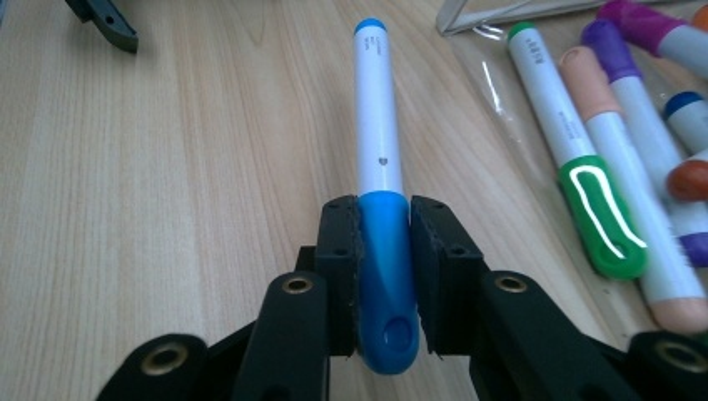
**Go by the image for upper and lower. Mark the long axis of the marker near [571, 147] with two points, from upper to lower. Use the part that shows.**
[517, 23] and [627, 279]

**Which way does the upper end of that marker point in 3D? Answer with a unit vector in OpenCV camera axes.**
x=-0.06, y=-0.87, z=0.48

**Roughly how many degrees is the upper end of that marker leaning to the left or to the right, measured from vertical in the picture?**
23° to the left

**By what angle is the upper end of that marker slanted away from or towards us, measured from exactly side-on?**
33° away from us

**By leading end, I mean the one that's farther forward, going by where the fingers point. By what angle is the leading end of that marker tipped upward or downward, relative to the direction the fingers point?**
43° upward

